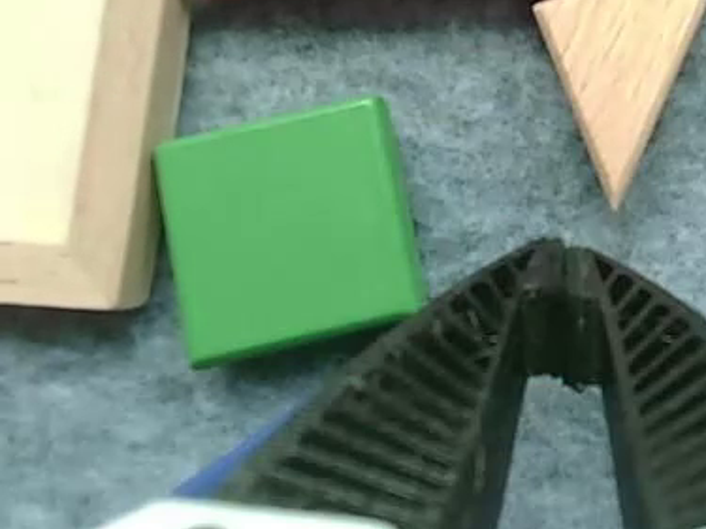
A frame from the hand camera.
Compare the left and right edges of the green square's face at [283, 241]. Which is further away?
Left

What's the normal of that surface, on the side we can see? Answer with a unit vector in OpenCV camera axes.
[-0.30, 0.01, -0.95]

